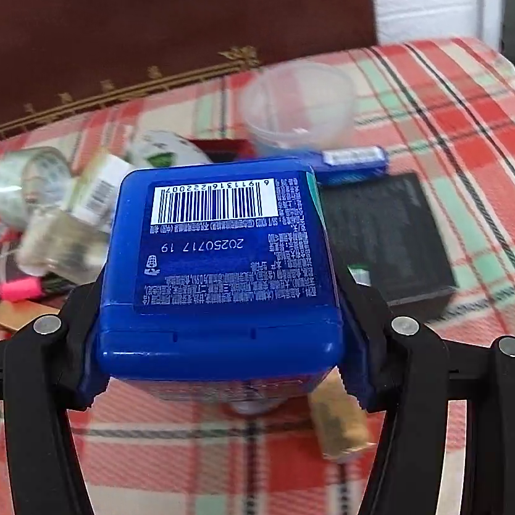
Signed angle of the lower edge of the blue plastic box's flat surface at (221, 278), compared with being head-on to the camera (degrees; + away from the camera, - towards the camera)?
-23
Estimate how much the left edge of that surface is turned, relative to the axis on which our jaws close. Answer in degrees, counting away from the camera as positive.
5
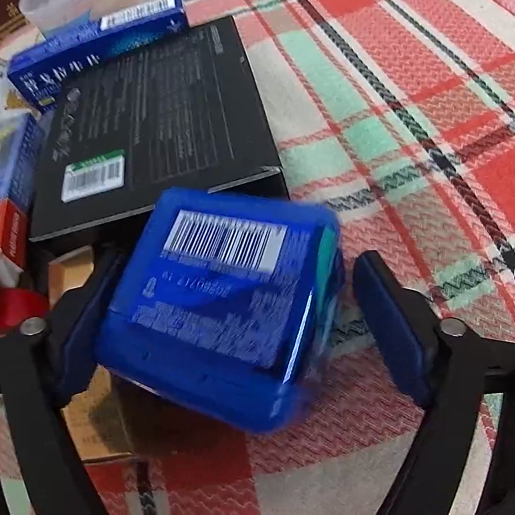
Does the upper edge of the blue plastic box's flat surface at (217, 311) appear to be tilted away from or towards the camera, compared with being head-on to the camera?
away
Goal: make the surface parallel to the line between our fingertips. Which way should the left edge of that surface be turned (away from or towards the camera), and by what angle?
turn it towards the camera by 15 degrees
